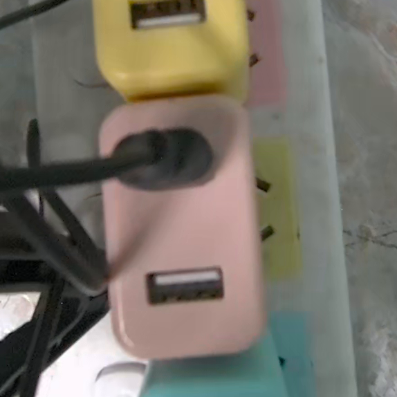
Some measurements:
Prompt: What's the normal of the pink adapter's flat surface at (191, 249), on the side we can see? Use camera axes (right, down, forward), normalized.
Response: (0.03, 0.02, -1.00)

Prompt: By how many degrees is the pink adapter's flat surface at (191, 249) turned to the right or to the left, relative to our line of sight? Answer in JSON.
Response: {"direction": "right", "degrees": 1}

